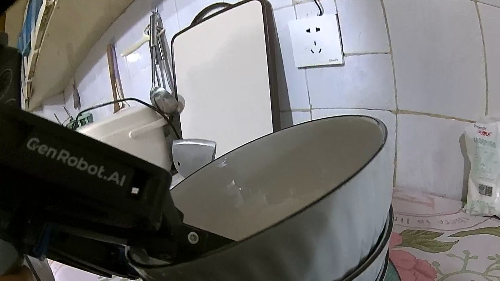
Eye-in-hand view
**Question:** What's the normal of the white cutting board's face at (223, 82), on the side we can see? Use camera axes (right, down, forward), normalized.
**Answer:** [-0.62, 0.13, -0.77]

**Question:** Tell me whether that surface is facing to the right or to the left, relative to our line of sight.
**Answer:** To the left

